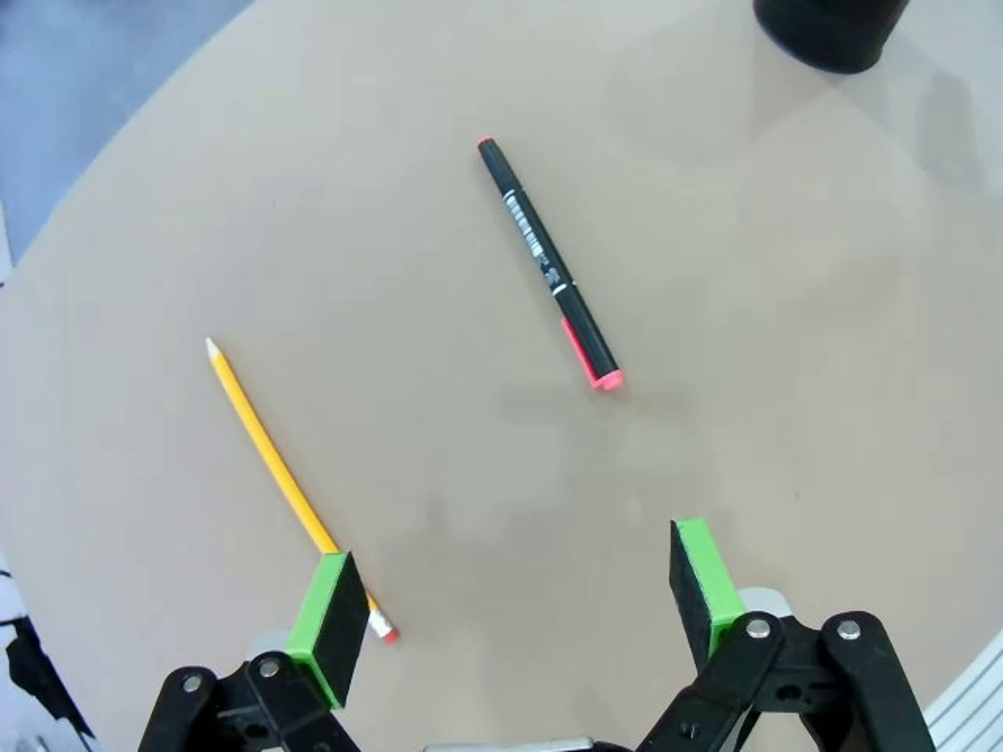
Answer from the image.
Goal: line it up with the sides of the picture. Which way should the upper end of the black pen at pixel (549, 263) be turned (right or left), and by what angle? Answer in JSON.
{"turn": "right", "degrees": 27}
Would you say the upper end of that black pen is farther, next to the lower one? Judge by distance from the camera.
yes
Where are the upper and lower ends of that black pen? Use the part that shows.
(484, 138) and (611, 390)
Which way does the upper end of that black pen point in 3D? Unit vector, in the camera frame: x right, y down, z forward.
x=-0.41, y=-0.90, z=0.17
